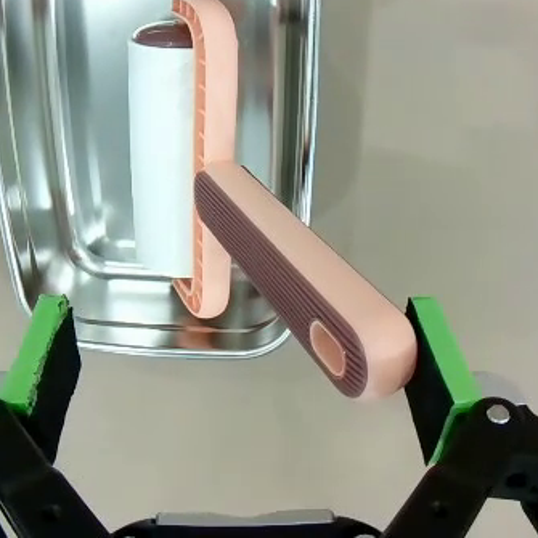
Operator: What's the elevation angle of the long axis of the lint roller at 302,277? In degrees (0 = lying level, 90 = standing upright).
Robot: 63°.
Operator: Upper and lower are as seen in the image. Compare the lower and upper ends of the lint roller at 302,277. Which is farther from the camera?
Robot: The upper end.
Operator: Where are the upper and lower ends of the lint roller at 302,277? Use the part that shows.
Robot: 200,170 and 405,383
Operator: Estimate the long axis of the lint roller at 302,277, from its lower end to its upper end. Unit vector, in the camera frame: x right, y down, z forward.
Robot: [-0.44, -0.50, 0.75]
